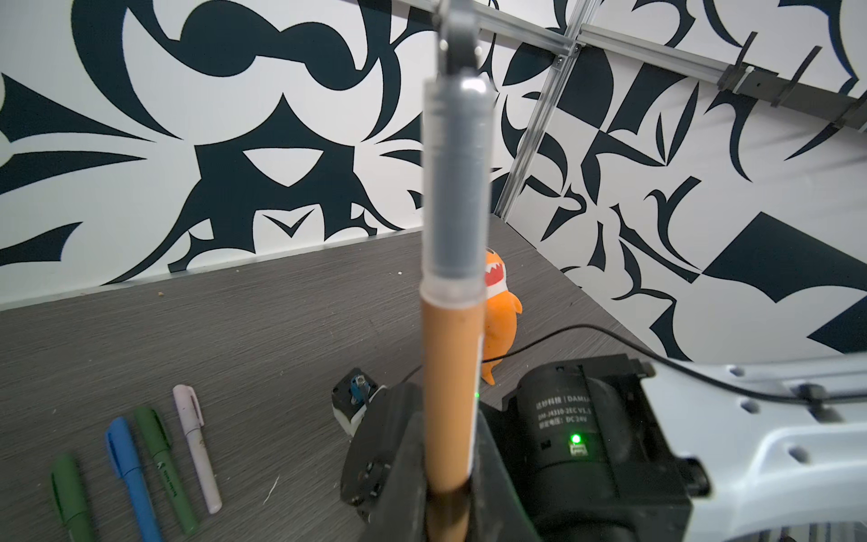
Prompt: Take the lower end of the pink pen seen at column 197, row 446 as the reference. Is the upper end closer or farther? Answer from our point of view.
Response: Farther.

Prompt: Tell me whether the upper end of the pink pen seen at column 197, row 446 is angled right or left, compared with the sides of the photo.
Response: Left.

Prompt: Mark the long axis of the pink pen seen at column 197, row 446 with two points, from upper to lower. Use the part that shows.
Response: column 181, row 383 and column 215, row 513

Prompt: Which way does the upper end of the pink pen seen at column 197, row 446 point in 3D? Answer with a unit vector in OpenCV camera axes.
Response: x=-0.62, y=-0.62, z=0.48

